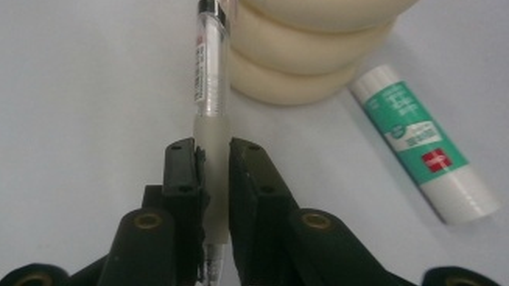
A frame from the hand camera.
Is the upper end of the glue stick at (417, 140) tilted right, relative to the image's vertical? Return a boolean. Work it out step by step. Ends: upper (368, 72); lower (474, 218)
Result: false
